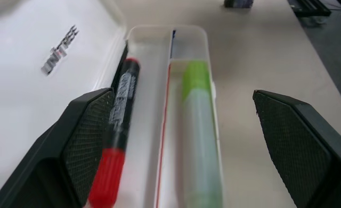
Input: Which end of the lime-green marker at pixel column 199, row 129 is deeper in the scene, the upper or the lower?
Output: Upper
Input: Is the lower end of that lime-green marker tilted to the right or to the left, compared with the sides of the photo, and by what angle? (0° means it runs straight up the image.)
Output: Right by 4°
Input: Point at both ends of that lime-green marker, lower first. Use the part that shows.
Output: column 204, row 207 and column 193, row 61
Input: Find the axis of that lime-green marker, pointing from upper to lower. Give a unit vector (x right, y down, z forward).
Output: x=-0.01, y=0.85, z=-0.53
